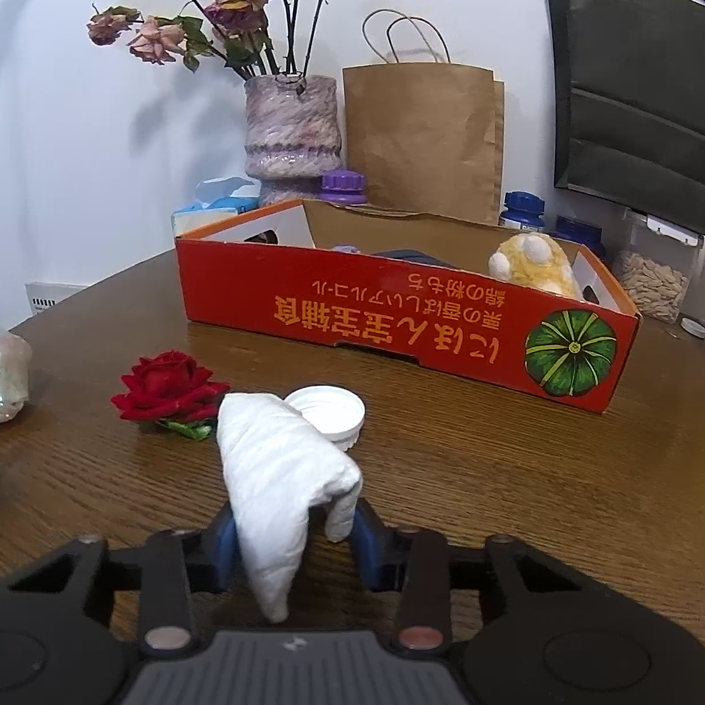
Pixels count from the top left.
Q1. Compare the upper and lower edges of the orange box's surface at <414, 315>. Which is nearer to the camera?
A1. The upper edge.

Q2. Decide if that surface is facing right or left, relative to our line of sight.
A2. Left.

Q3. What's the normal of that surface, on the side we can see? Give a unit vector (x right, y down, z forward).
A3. x=-0.33, y=0.47, z=-0.81

